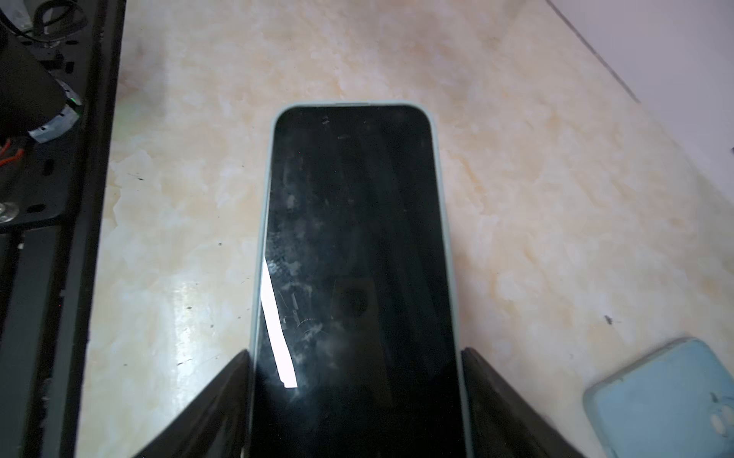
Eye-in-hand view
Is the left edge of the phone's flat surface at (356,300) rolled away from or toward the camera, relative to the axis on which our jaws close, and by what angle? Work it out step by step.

Normal (right, down, forward): [0.06, -0.31, -0.95]
Line between the fingertips: [1.00, 0.01, 0.03]
Result: Toward by 2°

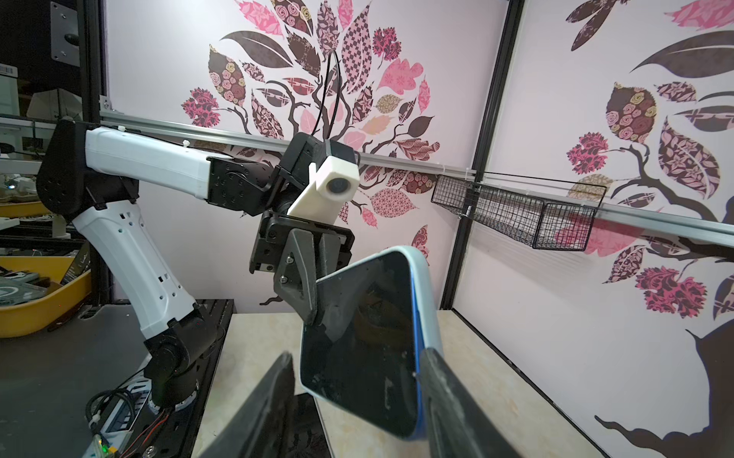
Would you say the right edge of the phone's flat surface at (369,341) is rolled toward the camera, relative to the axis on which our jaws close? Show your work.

Normal (right, down, forward): [-0.87, -0.17, -0.47]
Line between the fingertips: [1.00, 0.01, 0.03]
Result: Yes

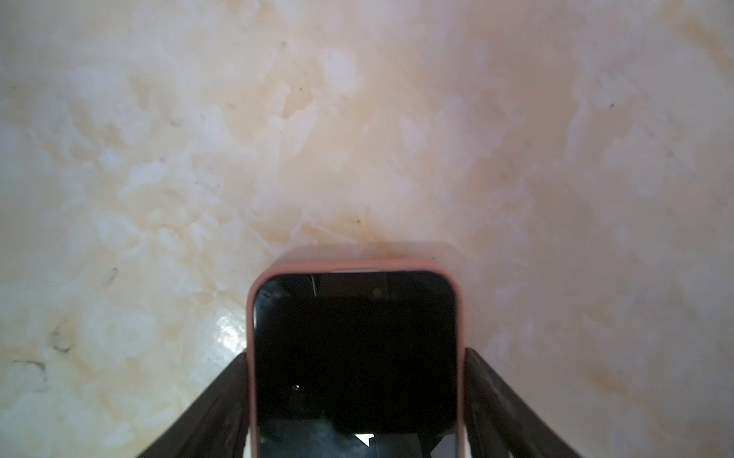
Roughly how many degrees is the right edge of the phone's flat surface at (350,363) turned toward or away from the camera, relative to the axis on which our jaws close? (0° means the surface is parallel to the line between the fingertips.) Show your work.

Normal (right, down, forward): [0.08, 0.02, -1.00]
Line between the fingertips: [1.00, 0.01, 0.03]
Result: Away by 3°

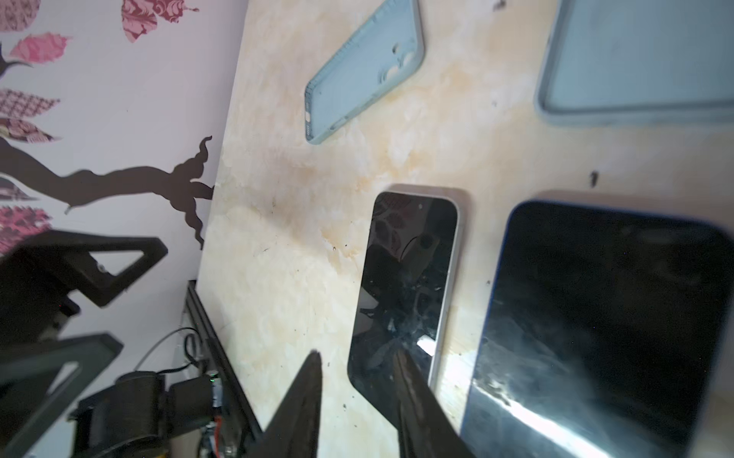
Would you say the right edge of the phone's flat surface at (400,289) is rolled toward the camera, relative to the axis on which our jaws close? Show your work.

Normal (right, down, forward): [-0.69, -0.06, -0.72]
Line between the fingertips: [1.00, 0.01, 0.03]
Result: Yes

